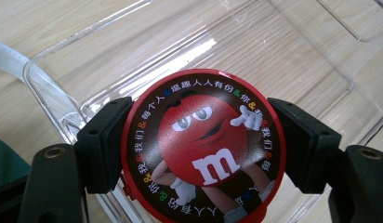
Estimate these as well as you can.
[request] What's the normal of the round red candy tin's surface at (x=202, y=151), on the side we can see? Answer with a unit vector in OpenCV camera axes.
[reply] x=0.02, y=-0.23, z=-0.97
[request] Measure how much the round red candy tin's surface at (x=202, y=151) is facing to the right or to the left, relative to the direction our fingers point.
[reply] 1° left
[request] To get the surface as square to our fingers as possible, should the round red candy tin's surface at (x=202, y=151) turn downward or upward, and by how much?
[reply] Turn it 32° down
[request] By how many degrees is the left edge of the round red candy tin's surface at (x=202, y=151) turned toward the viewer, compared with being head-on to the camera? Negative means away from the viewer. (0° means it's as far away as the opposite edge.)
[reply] 4
